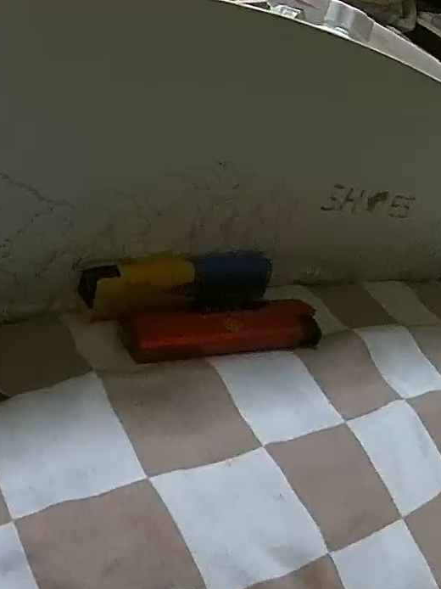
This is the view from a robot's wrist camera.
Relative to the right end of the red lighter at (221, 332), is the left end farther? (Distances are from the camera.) No.
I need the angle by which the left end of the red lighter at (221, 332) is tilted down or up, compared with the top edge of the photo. Down by 7°.
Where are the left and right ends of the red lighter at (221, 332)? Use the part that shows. (123, 345) and (318, 321)
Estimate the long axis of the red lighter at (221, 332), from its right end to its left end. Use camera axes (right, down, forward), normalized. x=-0.82, y=0.09, z=-0.56
